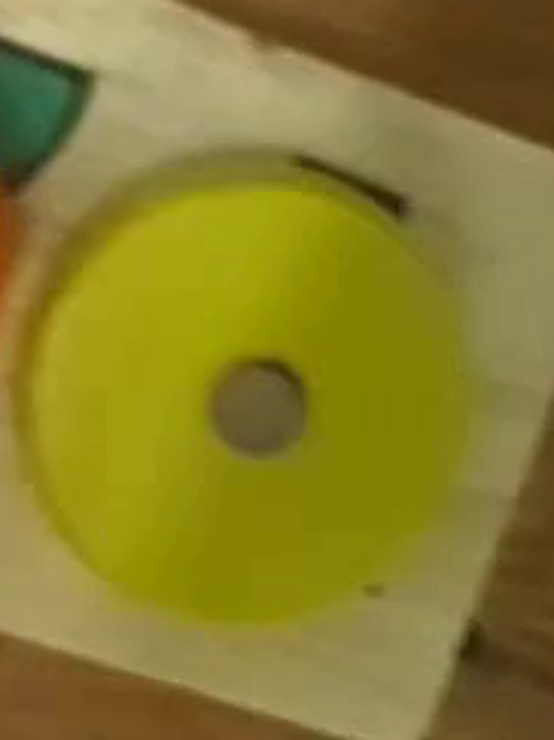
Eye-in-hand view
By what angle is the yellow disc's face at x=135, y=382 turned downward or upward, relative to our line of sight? 10° downward
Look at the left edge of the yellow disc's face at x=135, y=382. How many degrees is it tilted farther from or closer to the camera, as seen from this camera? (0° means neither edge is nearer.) 5° closer to the camera
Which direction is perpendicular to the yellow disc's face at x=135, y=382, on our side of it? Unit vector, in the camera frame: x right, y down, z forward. [0.14, 0.17, -0.97]
